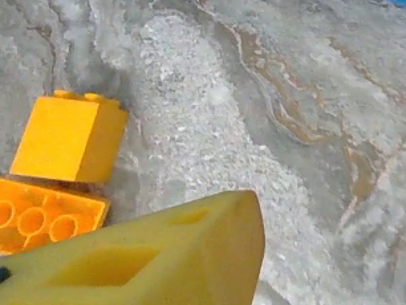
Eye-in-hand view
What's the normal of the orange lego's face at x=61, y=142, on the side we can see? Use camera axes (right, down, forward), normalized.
(-0.33, -0.10, -0.94)
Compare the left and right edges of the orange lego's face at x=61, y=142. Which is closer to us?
The right edge.
